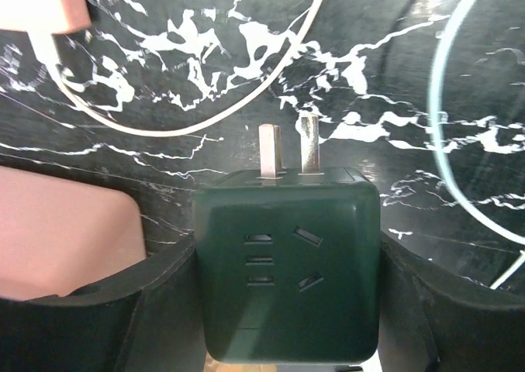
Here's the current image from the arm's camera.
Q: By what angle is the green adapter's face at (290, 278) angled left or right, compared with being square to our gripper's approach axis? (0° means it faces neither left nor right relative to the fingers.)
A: Left by 5 degrees
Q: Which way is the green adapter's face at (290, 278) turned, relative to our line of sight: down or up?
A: Down
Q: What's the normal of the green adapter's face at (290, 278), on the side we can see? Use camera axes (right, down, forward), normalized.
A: x=-0.17, y=0.11, z=-0.98
